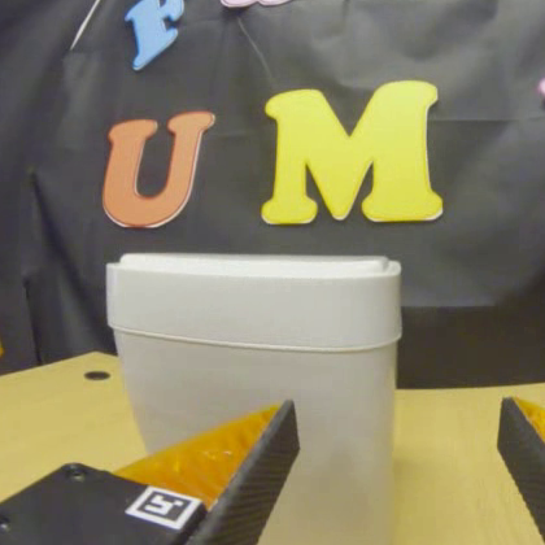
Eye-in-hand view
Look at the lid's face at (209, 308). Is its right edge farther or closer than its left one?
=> Closer.
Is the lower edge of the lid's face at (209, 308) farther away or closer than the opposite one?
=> Farther away.
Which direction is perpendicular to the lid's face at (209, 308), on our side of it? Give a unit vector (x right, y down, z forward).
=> x=-0.29, y=0.11, z=-0.95
